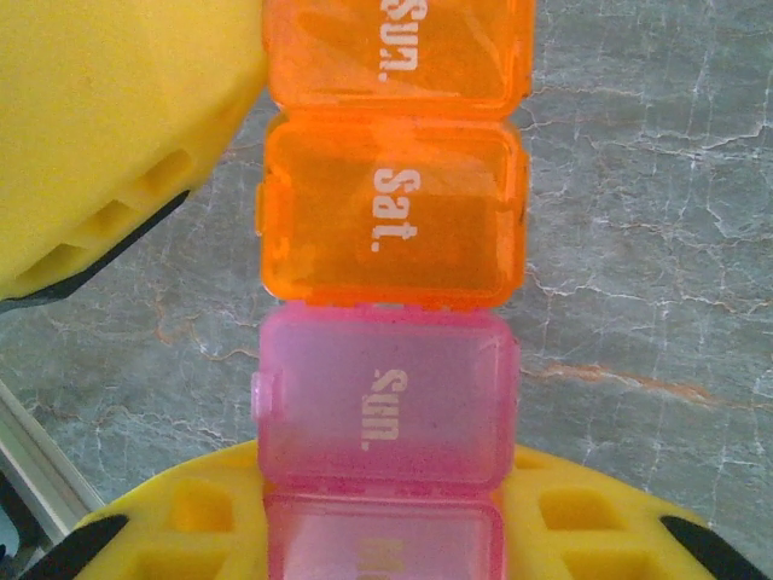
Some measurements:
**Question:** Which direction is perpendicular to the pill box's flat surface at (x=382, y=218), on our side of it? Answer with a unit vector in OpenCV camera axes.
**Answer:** x=-0.06, y=0.00, z=-1.00

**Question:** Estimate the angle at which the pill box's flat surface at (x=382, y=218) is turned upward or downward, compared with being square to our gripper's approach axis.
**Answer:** 26 degrees up

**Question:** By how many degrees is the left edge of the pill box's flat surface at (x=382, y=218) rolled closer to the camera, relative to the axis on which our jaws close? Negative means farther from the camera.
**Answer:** -3

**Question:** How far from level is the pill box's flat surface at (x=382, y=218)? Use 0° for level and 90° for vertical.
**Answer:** 20 degrees

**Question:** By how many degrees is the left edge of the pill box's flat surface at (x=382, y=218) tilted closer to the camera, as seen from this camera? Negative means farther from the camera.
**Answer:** -4

